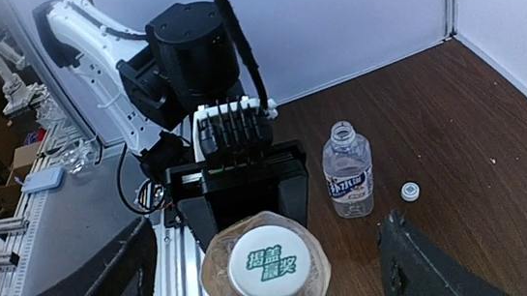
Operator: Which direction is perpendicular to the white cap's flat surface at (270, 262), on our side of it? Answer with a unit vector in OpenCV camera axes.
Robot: [0.09, -0.44, -0.89]
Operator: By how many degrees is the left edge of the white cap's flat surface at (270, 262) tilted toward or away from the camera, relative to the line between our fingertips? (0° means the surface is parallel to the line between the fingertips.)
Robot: toward the camera by 7°
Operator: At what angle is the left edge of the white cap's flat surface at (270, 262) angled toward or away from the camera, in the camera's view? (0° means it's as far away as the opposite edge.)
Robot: toward the camera by 6°
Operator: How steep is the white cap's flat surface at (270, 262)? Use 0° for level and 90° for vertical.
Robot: 25°
